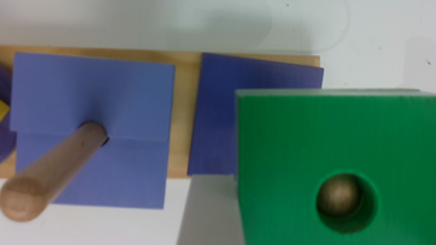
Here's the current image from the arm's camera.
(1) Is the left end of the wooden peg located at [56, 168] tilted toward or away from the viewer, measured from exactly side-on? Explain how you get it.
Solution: Ends: left [6, 216]; right [101, 125]
Axis, right to left (right, down, forward): [0.06, 0.19, -0.98]
Result: Toward.
